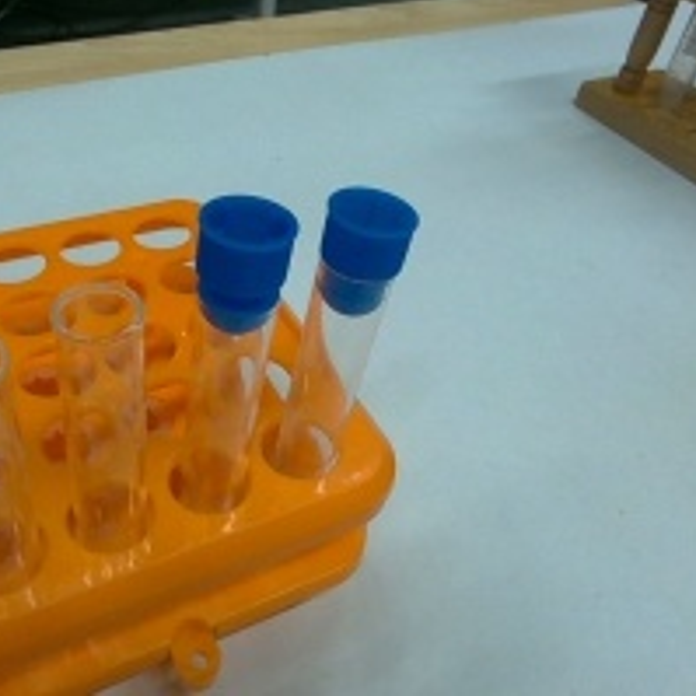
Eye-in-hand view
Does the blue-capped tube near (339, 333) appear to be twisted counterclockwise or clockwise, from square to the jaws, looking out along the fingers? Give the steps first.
Ends: lower (298, 478); upper (379, 190)
Axis, upper to lower (right, down, forward): (-0.21, 0.69, 0.69)
Fingers: (-0.10, -0.39, 0.92)
Result: Clockwise.
